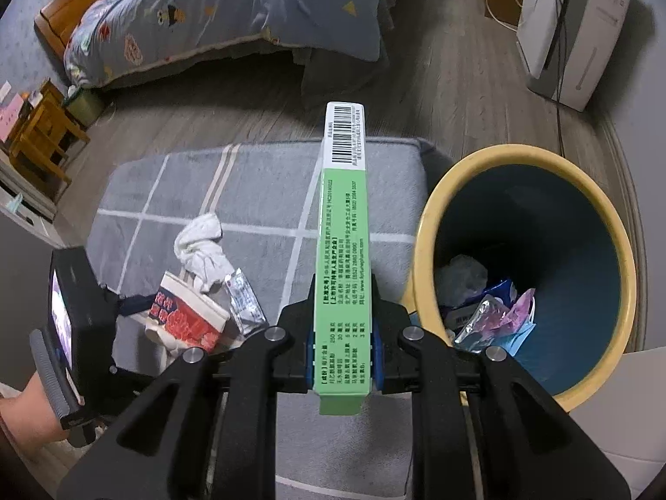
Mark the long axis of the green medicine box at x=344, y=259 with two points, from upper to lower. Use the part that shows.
x=344, y=102 and x=343, y=415
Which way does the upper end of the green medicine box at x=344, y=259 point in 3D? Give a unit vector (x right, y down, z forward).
x=0.02, y=-0.88, z=0.47
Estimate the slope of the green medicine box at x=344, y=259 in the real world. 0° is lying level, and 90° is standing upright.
9°
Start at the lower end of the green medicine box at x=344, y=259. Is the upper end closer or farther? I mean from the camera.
farther
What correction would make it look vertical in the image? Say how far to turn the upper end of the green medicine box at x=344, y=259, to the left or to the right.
0°
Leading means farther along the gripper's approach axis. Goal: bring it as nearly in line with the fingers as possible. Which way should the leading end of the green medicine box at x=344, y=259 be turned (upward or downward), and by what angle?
turn it downward by 41°
